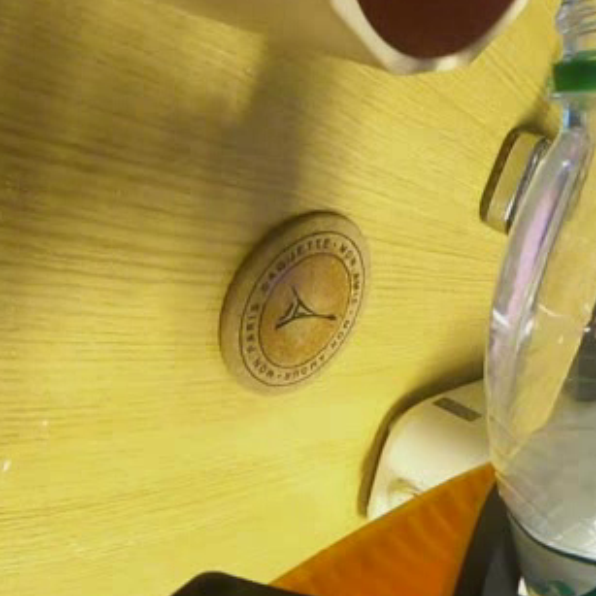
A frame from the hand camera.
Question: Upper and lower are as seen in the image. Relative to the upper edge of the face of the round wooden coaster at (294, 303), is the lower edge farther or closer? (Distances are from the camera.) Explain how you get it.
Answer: Normal (right, down, forward): x=0.72, y=0.31, z=-0.62
Result: farther

